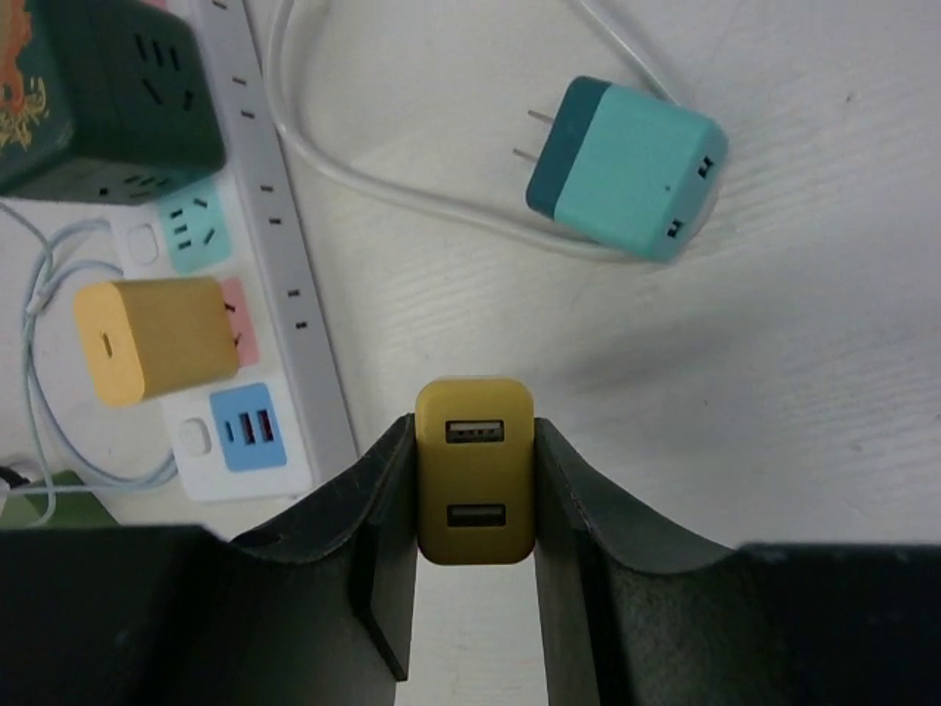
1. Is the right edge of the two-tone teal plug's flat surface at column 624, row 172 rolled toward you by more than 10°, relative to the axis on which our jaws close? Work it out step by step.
Normal (right, down, forward): (-0.54, 0.09, -0.84)
Line between the fingertips: (1.00, 0.00, -0.02)
Result: yes
